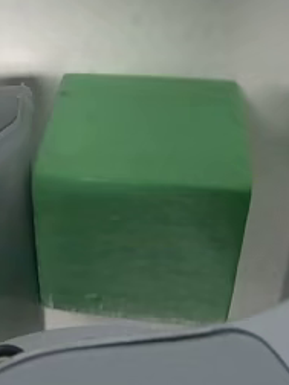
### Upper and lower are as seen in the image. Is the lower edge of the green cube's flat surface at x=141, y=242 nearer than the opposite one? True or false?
false

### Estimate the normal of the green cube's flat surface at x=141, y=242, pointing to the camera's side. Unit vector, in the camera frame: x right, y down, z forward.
x=0.00, y=0.58, z=-0.82

